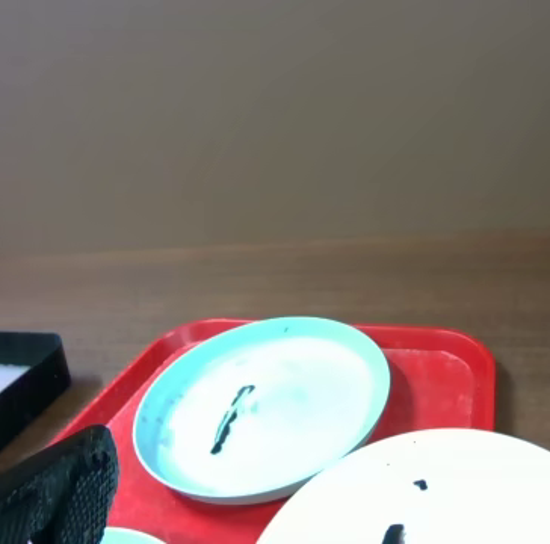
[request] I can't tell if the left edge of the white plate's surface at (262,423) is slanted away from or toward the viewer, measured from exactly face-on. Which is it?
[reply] away
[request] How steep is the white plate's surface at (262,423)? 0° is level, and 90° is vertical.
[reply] 1°
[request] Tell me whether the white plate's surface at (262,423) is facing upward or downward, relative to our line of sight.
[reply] up
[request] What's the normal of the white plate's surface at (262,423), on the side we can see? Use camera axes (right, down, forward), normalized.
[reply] x=-0.21, y=-0.87, z=-0.45
